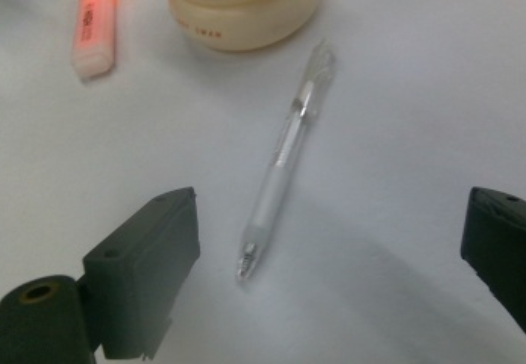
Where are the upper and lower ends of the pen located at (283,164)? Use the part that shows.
(329,43) and (239,281)
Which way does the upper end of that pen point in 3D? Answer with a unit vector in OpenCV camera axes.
[0.34, -0.85, 0.39]
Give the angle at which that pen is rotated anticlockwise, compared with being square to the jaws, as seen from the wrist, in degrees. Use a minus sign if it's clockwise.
-23
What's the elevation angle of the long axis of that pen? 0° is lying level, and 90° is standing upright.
0°
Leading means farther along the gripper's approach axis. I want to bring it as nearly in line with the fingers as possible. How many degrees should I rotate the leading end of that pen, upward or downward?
turn it 46° down
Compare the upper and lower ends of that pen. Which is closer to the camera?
lower
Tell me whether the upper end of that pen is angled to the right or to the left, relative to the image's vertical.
right
